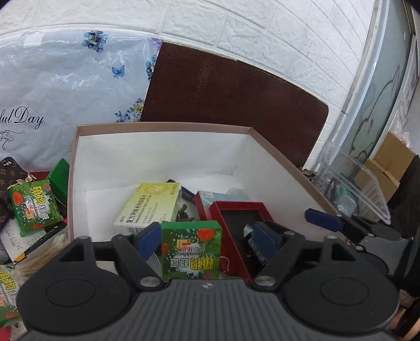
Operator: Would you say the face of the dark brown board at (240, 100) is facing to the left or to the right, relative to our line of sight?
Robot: right
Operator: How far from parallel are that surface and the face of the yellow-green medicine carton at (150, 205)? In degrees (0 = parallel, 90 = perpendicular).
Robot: 72 deg
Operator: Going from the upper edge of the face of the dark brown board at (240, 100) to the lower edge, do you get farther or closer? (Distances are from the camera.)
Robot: farther
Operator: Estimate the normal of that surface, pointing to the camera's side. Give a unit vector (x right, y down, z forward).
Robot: (0.43, 0.57, -0.70)
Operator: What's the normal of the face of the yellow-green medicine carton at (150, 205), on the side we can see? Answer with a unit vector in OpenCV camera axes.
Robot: (-0.01, -0.94, -0.34)
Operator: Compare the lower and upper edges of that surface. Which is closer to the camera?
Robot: lower
